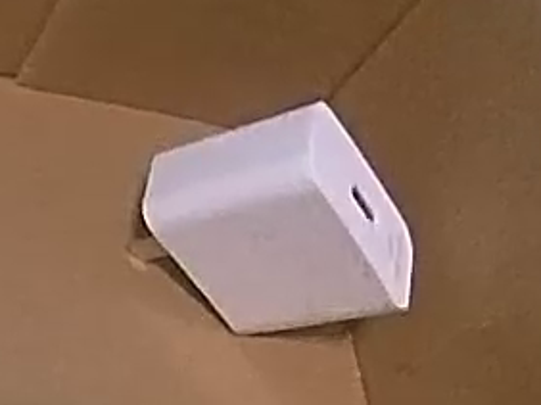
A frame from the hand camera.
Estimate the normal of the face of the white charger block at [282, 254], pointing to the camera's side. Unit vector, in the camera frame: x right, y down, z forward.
x=-0.12, y=0.73, z=-0.68
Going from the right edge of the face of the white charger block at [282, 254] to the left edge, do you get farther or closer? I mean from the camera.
farther
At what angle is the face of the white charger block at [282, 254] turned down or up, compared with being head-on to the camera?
49 degrees down
